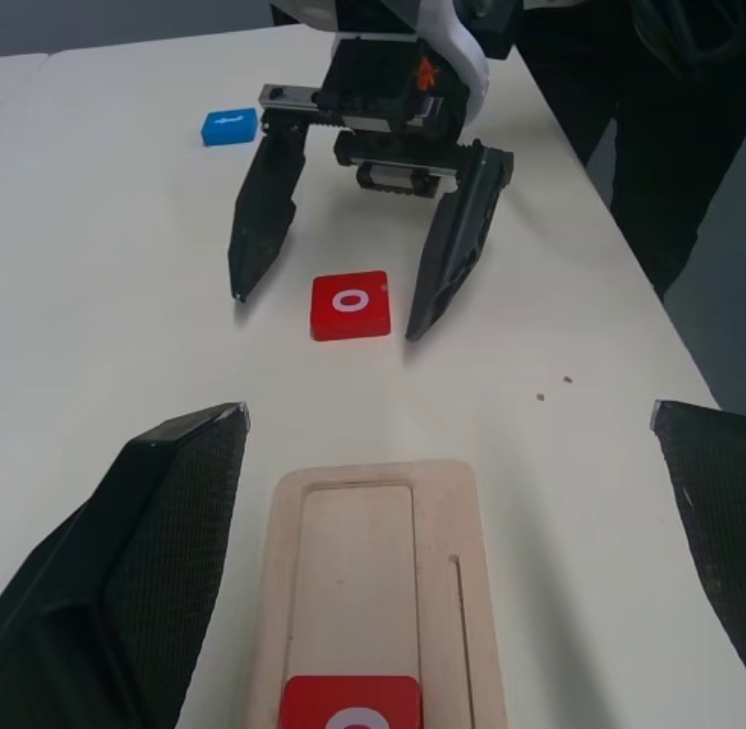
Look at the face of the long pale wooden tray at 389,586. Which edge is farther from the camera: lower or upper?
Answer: upper
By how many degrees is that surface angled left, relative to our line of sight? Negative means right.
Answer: 7
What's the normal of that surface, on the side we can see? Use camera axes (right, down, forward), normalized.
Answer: [-0.13, -0.71, -0.70]
